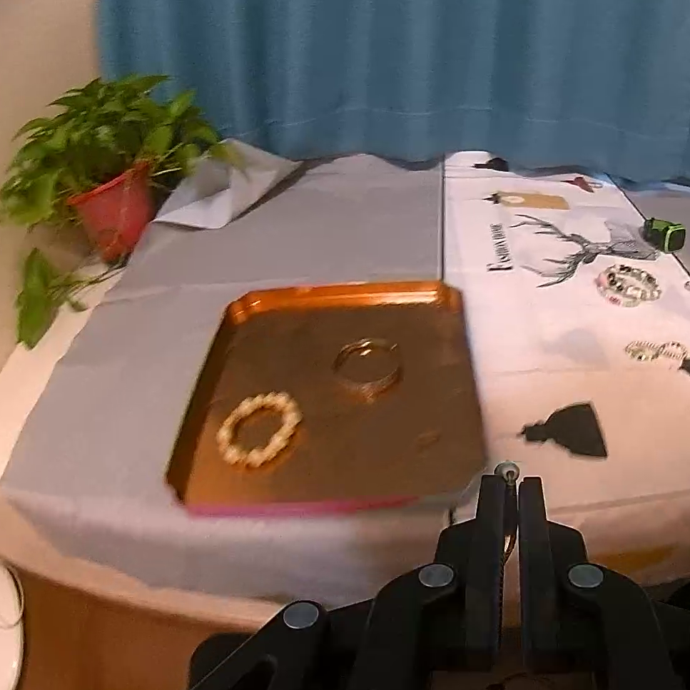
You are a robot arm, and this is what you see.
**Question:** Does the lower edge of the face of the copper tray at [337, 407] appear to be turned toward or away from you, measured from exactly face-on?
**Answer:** Toward me.

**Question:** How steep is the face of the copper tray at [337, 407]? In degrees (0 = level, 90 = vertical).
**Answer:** 0 degrees.

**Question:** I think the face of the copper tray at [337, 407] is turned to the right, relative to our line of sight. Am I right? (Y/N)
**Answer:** N

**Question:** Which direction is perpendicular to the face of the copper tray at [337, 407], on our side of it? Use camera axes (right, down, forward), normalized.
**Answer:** x=-0.17, y=-0.75, z=-0.64

